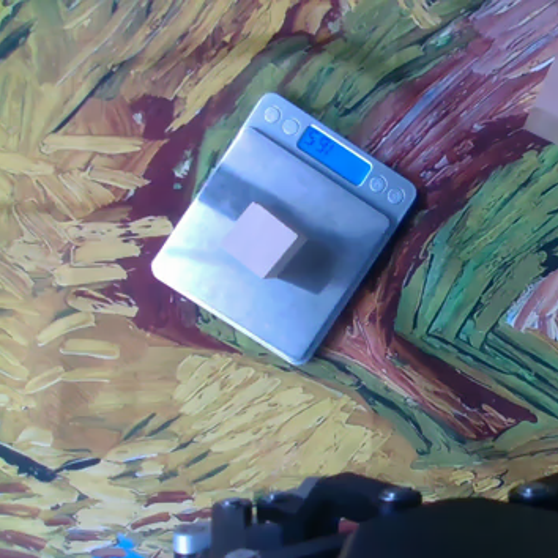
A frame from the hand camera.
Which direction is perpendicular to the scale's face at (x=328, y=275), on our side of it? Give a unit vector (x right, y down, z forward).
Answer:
[-0.24, -0.01, -0.97]
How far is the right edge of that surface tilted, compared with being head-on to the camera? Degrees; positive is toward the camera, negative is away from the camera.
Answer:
10
